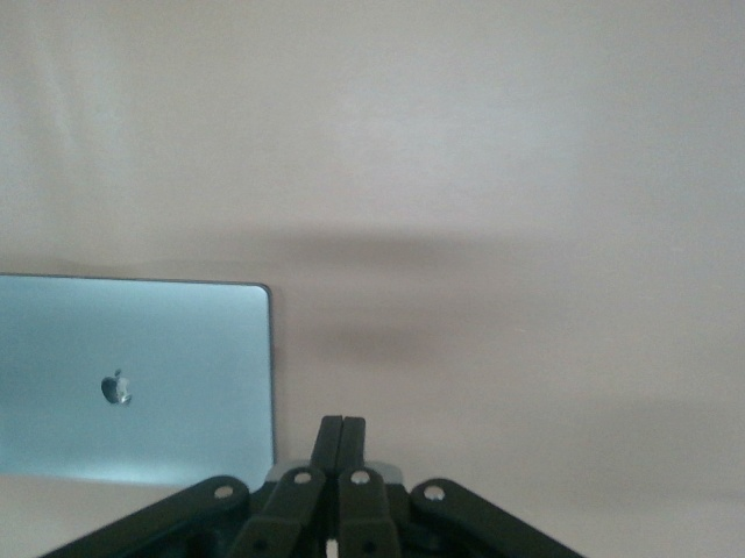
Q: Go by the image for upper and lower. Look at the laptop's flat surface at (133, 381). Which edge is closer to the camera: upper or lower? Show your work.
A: Normal (right, down, forward): x=-0.07, y=0.20, z=-0.98
Result: the upper edge
